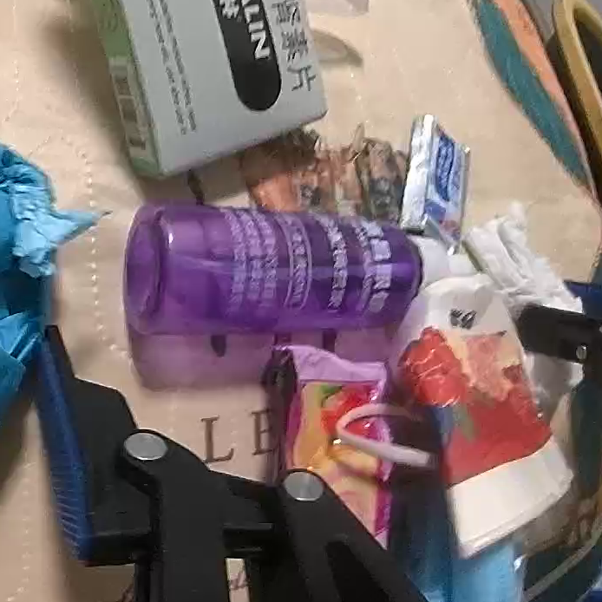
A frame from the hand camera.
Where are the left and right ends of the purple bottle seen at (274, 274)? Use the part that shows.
(125, 265) and (421, 280)
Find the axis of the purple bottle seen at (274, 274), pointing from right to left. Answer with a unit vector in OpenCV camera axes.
[-0.82, -0.04, -0.57]
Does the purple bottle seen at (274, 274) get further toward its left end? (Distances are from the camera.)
No
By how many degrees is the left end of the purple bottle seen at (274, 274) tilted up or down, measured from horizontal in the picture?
3 degrees up
